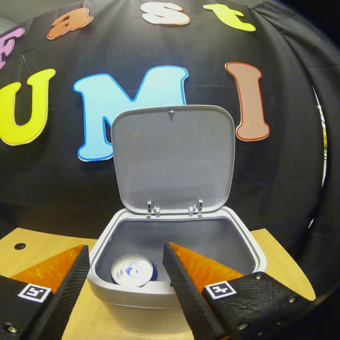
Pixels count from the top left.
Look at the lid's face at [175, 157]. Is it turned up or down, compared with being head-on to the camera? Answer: Down
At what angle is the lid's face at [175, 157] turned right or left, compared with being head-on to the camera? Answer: 4° right
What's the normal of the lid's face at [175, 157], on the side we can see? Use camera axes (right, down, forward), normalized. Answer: (0.03, 0.36, -0.93)
